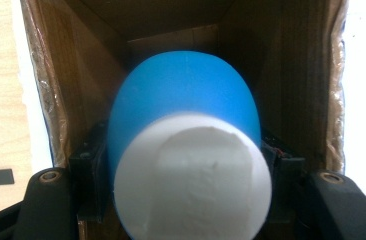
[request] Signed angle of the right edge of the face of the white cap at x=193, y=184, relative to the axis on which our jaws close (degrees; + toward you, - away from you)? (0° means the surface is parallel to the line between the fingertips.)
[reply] 2
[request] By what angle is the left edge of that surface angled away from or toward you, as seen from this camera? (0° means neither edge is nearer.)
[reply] Toward me by 8°
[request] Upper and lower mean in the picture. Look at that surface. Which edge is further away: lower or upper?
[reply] The lower edge
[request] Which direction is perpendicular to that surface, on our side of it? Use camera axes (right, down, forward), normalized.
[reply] [0.09, 0.09, -0.99]
